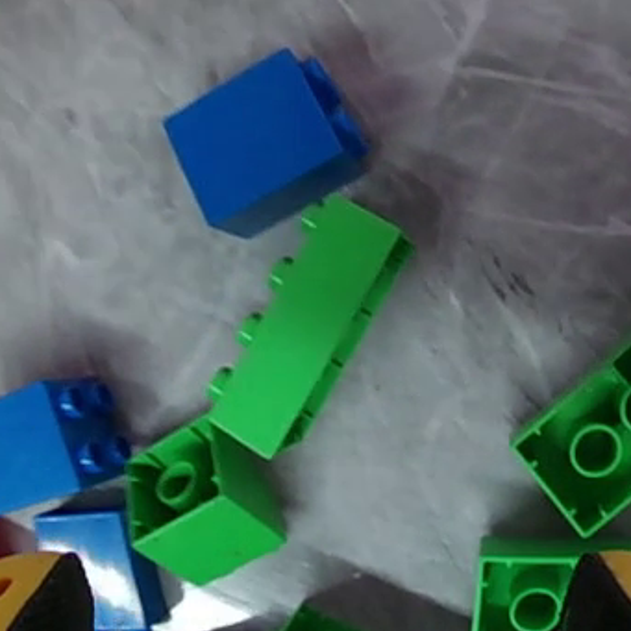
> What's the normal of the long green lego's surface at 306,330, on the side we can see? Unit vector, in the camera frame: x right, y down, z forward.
x=-0.22, y=0.00, z=-0.98
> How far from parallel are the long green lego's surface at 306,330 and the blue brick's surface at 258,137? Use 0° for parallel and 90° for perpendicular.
1°
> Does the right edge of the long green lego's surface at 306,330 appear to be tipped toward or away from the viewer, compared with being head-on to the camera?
toward
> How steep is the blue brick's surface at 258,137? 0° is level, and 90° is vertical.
0°
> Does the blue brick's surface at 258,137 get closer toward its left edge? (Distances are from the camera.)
no
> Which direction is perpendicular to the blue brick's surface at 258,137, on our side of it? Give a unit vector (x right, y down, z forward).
x=-0.23, y=0.00, z=-0.97
